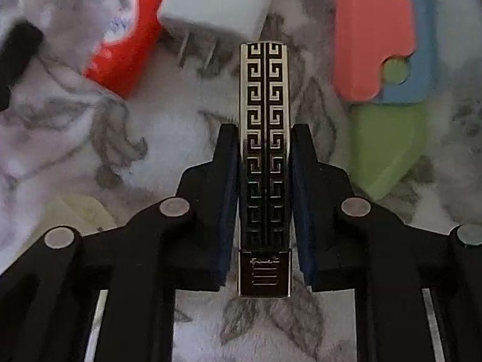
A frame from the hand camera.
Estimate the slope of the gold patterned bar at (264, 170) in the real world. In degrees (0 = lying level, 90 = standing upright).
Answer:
5 deg
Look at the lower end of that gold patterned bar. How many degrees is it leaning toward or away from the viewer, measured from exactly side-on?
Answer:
2 deg away
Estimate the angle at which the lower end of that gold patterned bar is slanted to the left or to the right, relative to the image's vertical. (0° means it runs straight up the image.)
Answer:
0 deg
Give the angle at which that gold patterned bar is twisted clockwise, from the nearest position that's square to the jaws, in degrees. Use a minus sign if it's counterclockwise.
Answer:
0
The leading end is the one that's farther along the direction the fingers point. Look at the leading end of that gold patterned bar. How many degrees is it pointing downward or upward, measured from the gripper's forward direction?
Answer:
57 deg up
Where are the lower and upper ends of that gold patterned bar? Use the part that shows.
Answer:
(264, 297) and (264, 42)
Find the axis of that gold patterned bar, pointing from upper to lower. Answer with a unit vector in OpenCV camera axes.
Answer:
x=-0.01, y=1.00, z=0.06
